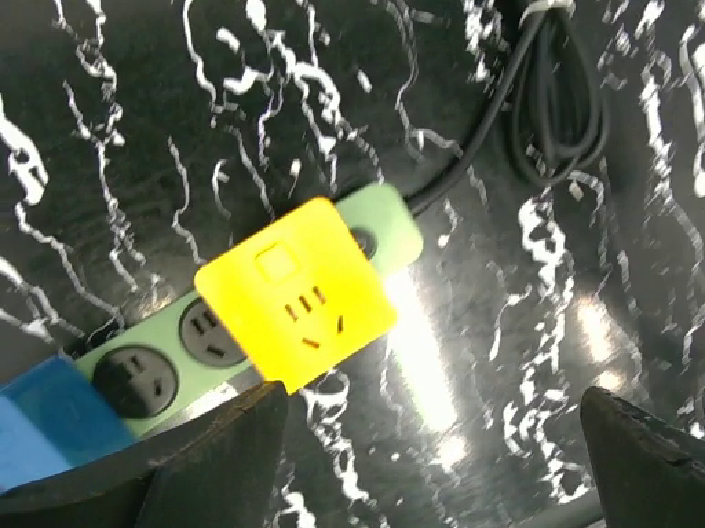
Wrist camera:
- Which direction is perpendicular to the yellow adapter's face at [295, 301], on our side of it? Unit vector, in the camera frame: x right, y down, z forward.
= x=0.13, y=0.07, z=-0.99
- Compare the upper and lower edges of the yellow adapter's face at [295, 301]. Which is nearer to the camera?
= Upper
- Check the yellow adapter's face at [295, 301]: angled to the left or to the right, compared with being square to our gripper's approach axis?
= Right
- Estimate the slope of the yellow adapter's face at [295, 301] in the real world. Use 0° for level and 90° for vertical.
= 2°
